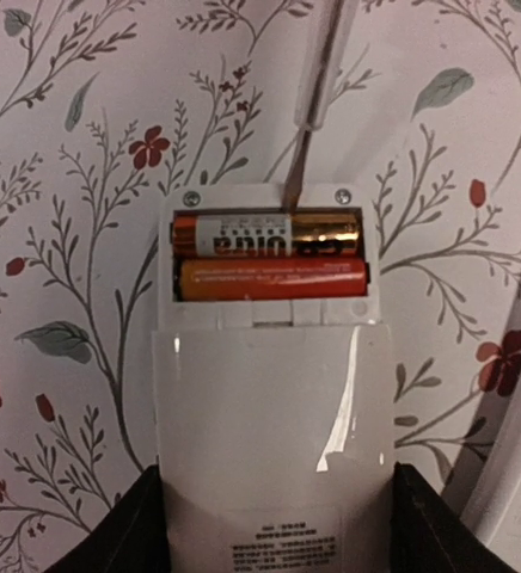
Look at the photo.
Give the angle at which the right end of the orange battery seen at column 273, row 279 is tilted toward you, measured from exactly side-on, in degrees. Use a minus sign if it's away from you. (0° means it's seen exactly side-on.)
-3
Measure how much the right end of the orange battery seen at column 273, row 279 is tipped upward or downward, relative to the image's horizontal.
0 degrees
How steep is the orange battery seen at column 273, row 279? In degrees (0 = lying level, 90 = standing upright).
11 degrees
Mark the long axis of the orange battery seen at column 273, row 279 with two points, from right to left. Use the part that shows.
column 366, row 279 and column 179, row 279
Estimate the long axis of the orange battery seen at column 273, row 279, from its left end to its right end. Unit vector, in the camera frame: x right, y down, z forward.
(1.00, 0.00, 0.02)
